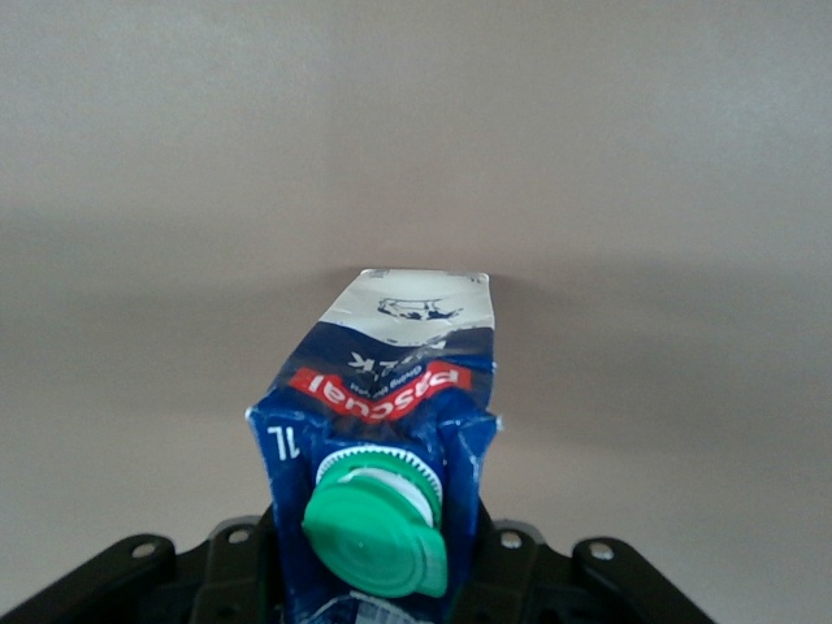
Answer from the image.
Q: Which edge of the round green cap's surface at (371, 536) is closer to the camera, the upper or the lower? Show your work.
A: Normal (right, down, forward): x=-0.25, y=0.28, z=-0.93
Result: the upper edge
